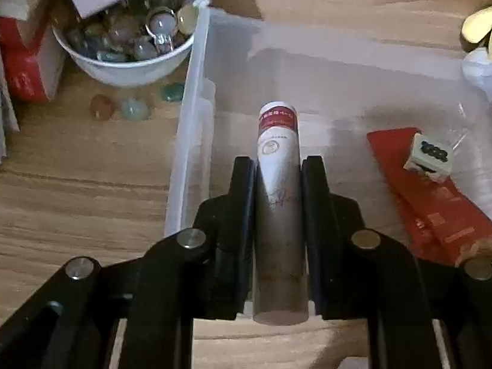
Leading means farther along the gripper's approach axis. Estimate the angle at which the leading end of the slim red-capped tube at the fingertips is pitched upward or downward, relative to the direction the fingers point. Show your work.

Ends: upper x=280, y=102; lower x=279, y=325
Axis, lower to upper (right, down, forward): [0.07, -0.80, 0.60]
Fingers: [0.07, -0.53, 0.84]
Result: 21° up

